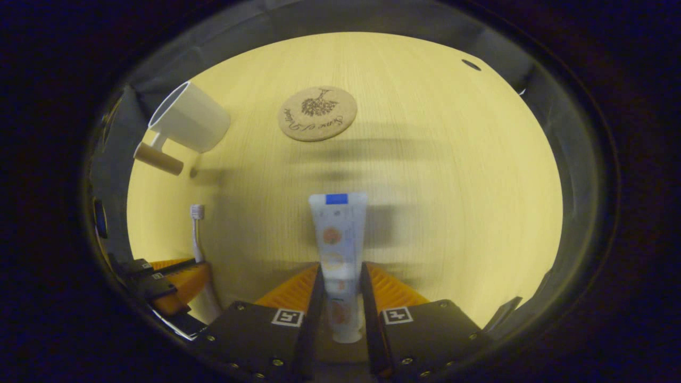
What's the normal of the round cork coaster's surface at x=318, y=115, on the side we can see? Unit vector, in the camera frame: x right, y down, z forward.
[-0.07, -0.19, -0.98]

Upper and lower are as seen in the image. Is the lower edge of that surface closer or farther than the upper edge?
Closer

